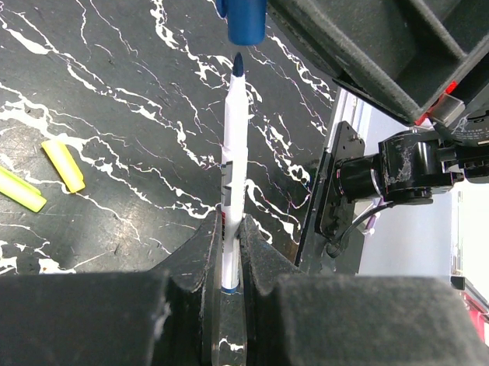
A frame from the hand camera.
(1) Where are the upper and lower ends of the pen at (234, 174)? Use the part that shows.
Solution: (239, 53) and (229, 292)
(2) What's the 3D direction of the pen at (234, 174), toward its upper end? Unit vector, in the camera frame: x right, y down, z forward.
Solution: x=0.06, y=-0.85, z=-0.53
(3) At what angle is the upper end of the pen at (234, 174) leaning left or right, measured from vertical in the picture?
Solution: right by 3°
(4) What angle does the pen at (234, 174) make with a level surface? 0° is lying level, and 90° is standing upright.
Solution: 34°
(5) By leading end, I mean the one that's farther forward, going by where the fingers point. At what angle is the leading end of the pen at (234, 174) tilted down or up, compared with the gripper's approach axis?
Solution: up by 72°
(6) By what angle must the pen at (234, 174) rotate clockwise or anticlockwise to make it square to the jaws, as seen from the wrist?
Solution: turn it anticlockwise by 2°
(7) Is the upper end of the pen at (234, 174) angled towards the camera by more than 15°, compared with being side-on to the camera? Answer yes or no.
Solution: yes
